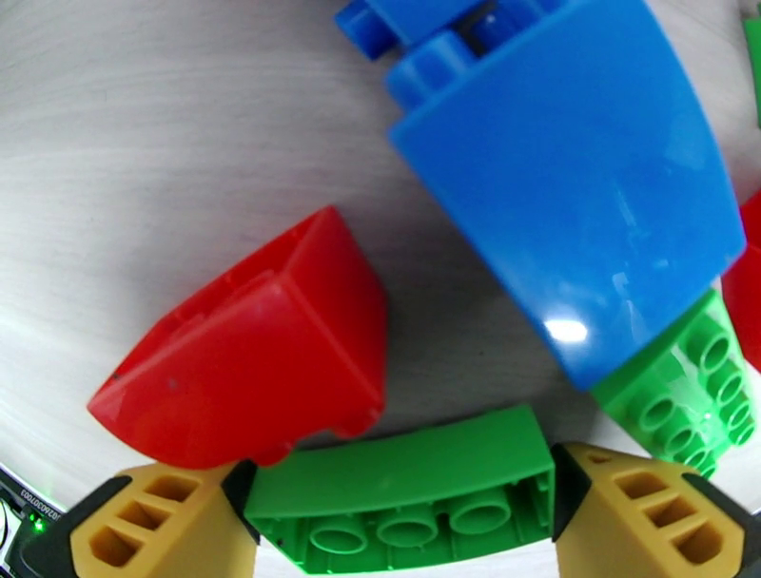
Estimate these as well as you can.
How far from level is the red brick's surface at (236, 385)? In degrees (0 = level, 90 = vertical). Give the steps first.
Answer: Normal (right, down, forward): x=0.00, y=0.40, z=-0.91
Up: x=0.00, y=0.39, z=-0.92
Result: 1°
